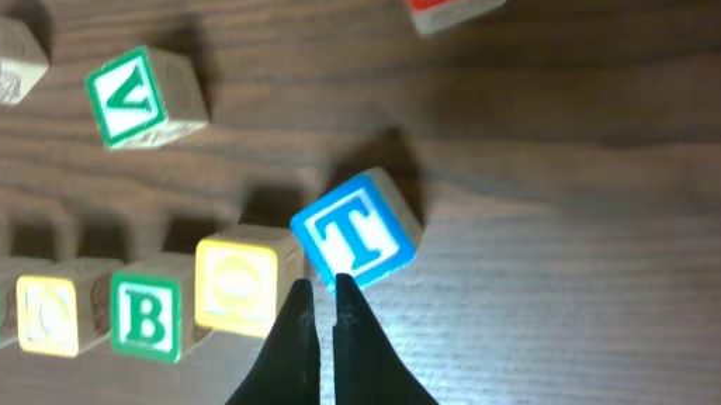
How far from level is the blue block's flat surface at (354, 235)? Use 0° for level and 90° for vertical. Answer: 4°
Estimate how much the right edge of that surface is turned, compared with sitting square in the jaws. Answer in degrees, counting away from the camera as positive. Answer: -14
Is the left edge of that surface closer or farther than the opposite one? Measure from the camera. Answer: Farther
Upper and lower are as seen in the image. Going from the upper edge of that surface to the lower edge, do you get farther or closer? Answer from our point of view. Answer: Farther
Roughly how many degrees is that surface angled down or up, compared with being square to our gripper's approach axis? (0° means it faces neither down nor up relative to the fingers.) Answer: Up by 24°
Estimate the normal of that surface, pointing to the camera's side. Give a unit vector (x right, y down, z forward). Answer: [-0.15, 0.11, -0.98]
